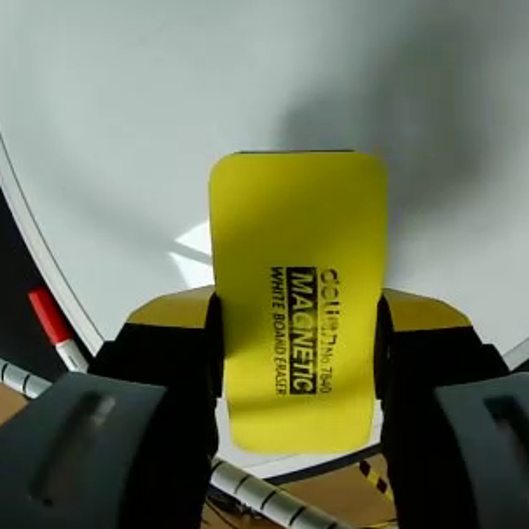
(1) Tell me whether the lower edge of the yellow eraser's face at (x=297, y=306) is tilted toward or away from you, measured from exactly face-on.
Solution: away
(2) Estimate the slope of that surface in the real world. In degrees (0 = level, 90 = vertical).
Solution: 4°
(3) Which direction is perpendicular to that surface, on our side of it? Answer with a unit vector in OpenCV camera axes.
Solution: (-0.10, 0.26, -0.96)
